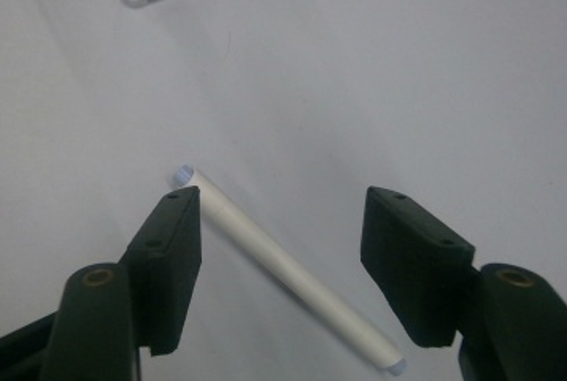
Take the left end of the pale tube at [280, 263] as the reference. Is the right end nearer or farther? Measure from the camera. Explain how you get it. Ends: right [401, 373]; left [178, 170]
Axis, left to right (right, down, forward): (0.73, 0.67, 0.09)
Result: farther
